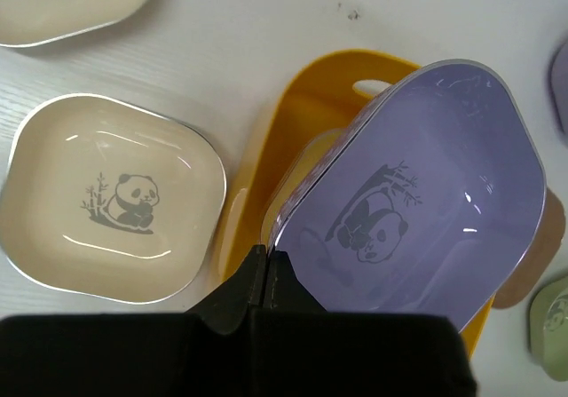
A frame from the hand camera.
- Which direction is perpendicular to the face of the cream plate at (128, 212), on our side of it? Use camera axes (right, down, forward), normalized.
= (0.30, 0.18, -0.94)
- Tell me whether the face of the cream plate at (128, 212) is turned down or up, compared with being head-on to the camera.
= Down
